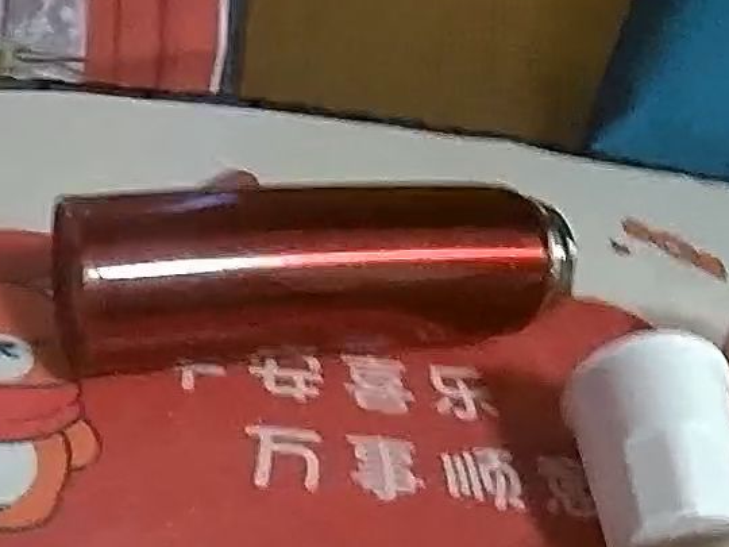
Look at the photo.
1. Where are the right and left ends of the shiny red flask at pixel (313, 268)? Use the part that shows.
(574, 252) and (51, 294)
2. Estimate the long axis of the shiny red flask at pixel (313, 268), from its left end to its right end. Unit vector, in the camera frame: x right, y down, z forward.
x=0.90, y=-0.08, z=0.43
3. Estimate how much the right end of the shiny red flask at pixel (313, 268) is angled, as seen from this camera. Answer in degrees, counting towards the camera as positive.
-25
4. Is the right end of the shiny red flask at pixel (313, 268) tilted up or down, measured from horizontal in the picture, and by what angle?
up by 5°
